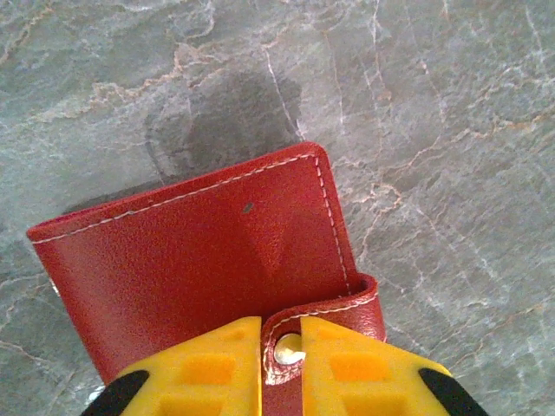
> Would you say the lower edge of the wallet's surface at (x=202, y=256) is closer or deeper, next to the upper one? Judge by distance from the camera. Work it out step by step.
Normal (right, down, forward): (0.11, 0.21, -0.97)
Result: deeper
